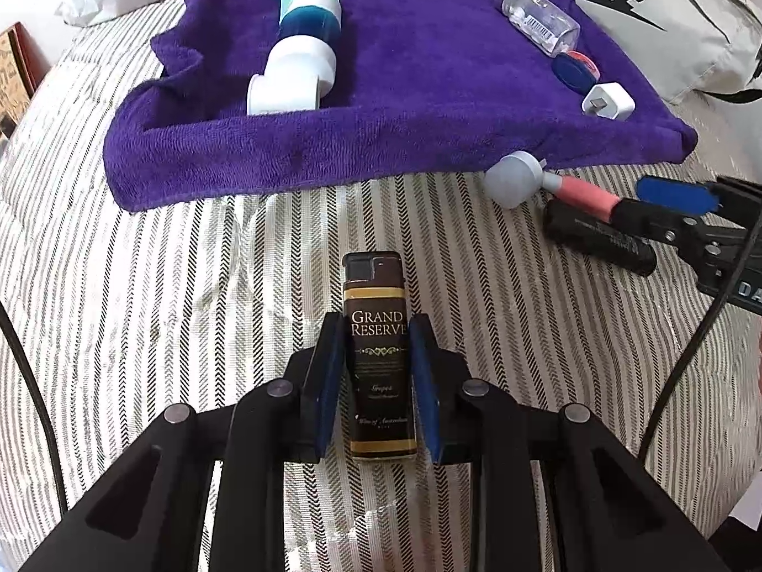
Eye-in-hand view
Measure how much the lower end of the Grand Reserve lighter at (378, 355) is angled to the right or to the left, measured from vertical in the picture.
Right by 3 degrees
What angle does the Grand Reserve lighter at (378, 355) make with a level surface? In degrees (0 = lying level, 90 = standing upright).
1 degree
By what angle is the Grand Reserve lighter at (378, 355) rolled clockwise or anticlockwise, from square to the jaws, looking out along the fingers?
Anticlockwise by 4 degrees
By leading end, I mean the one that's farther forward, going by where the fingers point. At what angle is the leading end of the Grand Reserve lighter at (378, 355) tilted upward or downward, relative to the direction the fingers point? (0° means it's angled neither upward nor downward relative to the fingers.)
Up by 51 degrees
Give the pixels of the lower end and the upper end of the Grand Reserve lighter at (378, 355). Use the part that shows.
(384, 459) and (372, 251)
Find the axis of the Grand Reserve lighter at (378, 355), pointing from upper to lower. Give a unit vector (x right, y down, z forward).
x=0.06, y=0.96, z=-0.27
